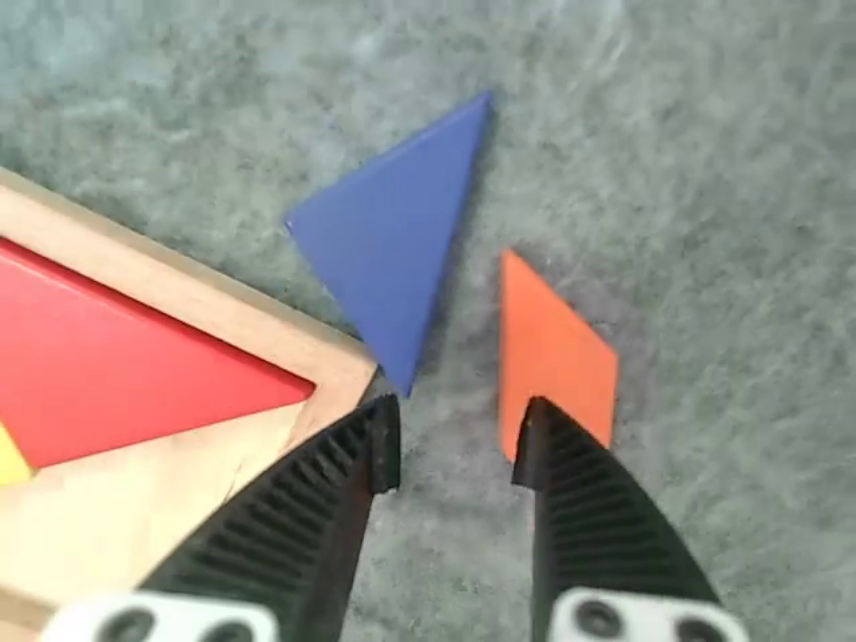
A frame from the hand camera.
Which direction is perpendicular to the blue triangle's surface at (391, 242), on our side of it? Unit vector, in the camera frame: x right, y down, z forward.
[0.01, 0.30, -0.95]
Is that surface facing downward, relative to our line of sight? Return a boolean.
True
